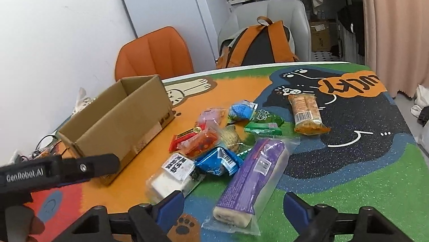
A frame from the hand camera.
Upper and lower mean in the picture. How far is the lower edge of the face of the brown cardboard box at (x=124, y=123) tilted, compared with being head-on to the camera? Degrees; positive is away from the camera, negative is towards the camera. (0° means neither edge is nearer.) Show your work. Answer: Normal (right, down, forward): (0.77, 0.03, -0.63)
Result: 2
